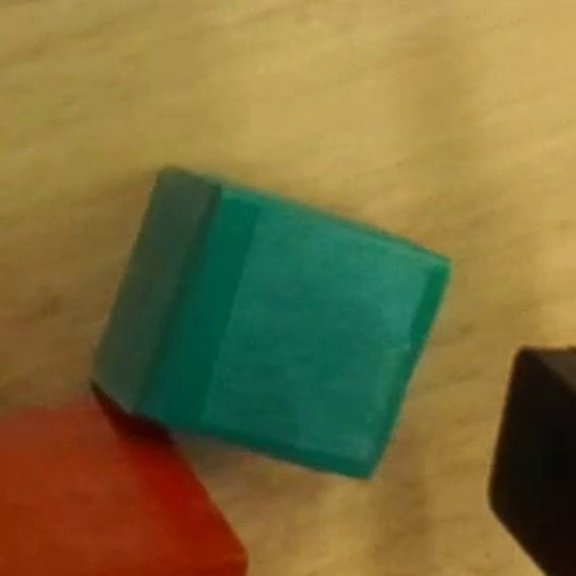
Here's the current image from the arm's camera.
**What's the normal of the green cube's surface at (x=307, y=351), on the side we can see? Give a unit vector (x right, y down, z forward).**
(0.35, 0.16, -0.92)

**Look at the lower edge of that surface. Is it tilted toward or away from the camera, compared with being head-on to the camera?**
Away from the camera.

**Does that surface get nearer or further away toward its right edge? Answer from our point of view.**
Further away.

